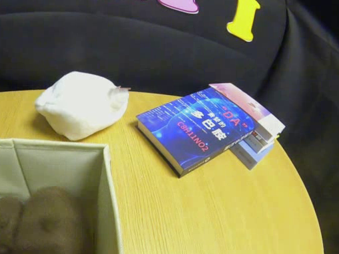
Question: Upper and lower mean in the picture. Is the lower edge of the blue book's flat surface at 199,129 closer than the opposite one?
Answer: Yep

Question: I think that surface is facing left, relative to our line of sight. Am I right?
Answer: Nope

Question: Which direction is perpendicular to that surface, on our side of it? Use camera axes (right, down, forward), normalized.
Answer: (0.15, -0.67, -0.73)

